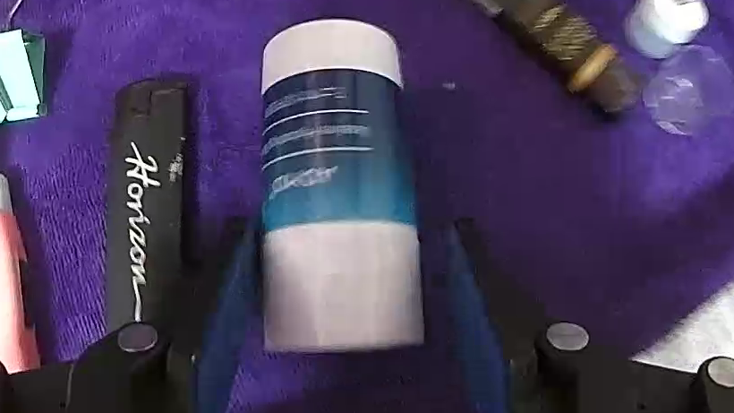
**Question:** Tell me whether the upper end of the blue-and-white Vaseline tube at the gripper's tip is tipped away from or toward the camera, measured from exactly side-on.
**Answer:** Away

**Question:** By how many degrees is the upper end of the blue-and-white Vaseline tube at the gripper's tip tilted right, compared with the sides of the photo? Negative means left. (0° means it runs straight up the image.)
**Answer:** -4

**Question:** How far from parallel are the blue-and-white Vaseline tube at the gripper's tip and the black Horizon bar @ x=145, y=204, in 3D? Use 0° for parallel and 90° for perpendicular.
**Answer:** 2 degrees

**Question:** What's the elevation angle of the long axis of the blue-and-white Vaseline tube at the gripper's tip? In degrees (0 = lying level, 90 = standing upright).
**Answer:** 1 degree

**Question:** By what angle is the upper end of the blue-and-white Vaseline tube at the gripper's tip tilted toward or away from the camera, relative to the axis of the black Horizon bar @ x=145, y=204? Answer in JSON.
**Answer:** {"direction": "away", "degrees": 1}

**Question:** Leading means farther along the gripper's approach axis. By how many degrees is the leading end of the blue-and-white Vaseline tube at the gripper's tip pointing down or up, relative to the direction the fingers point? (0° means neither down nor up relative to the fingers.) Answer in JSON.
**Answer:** {"direction": "up", "degrees": 48}

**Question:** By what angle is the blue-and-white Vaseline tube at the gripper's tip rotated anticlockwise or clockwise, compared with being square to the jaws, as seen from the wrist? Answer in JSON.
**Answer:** {"direction": "anticlockwise", "degrees": 6}

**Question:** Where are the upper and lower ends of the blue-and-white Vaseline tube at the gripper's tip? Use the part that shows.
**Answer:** x=322, y=19 and x=347, y=353

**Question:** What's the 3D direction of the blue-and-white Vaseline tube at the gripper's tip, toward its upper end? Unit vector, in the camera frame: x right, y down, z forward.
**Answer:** (-0.09, -0.96, 0.25)

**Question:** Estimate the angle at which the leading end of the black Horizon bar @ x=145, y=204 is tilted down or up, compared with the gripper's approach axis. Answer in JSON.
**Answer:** {"direction": "up", "degrees": 49}

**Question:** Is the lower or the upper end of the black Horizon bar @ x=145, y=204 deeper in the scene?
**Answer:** Upper

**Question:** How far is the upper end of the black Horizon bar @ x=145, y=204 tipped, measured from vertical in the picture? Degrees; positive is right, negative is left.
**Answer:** 3

